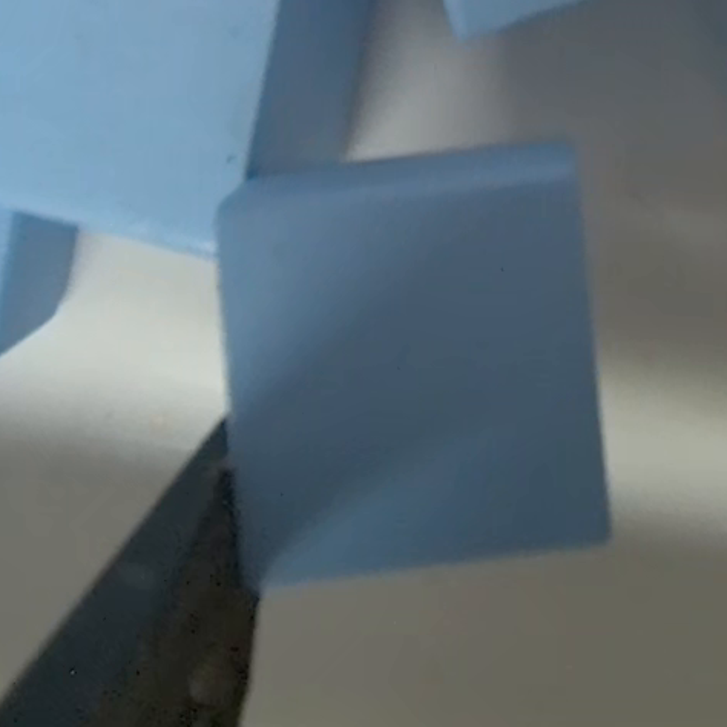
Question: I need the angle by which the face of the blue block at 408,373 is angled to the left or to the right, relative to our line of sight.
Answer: Left by 10 degrees

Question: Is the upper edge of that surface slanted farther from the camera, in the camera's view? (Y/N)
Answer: N

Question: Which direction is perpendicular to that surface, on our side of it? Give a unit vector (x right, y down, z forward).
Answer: (-0.19, 0.36, -0.91)

